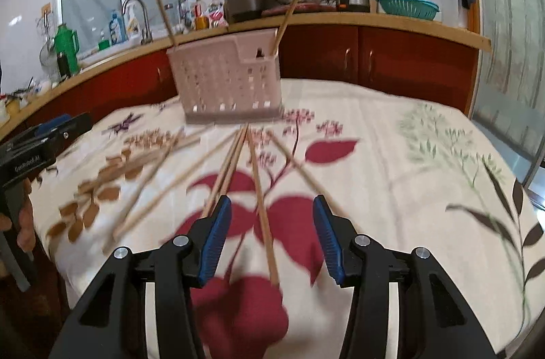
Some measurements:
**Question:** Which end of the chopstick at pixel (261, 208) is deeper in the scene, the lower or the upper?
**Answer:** The upper end.

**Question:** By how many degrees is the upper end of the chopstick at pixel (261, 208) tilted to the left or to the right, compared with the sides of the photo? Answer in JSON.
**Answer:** {"direction": "left", "degrees": 10}

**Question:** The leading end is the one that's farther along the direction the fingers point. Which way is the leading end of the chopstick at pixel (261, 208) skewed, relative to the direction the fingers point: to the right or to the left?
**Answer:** Left.

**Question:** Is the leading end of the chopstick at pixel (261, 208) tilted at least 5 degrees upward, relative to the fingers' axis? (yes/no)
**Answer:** Yes.

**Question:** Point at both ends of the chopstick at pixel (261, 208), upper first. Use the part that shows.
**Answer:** (248, 129) and (276, 287)

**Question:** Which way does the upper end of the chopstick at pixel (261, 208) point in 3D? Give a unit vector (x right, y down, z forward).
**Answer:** (-0.17, -0.66, 0.74)

